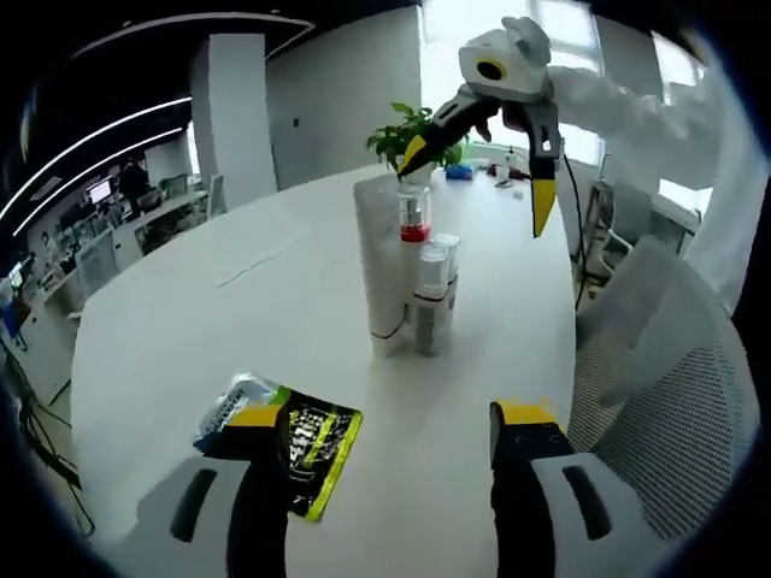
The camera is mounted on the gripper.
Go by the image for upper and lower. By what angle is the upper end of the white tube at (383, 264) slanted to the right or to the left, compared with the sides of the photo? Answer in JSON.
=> {"direction": "left", "degrees": 3}
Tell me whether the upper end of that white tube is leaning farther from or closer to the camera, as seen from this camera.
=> closer
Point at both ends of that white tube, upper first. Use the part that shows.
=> (378, 174) and (388, 354)
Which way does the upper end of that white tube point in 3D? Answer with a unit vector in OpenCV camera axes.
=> [-0.04, -0.83, -0.55]
